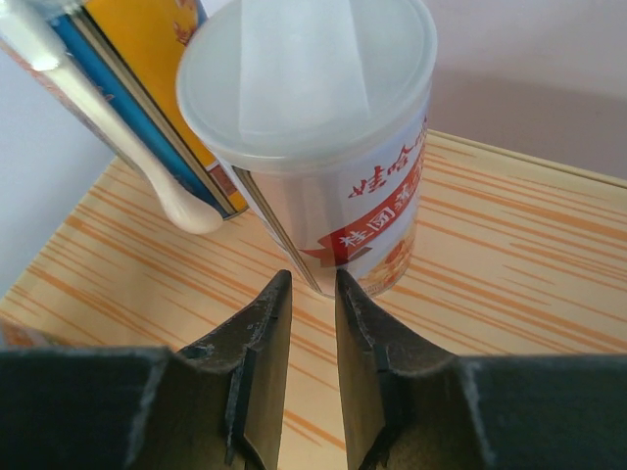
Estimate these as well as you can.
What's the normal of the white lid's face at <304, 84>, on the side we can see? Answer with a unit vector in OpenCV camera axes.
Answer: [-0.14, -0.30, -0.94]
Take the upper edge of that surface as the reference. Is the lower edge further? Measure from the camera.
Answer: no
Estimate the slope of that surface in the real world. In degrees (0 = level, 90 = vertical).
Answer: 7°
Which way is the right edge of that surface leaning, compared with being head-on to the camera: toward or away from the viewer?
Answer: toward
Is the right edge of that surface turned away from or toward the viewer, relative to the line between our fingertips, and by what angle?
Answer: toward by 9°
